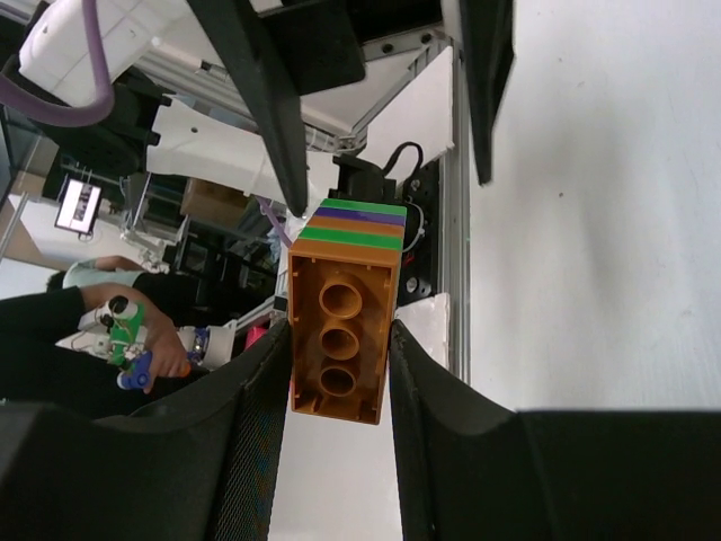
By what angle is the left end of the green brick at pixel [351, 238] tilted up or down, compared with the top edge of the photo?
Up by 7 degrees
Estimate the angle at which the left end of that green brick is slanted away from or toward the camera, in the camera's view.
Away by 6 degrees
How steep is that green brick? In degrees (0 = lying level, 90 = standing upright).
55 degrees
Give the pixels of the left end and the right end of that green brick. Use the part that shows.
[300, 232] and [402, 244]
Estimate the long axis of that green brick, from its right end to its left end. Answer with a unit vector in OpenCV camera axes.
x=-0.99, y=-0.12, z=0.08
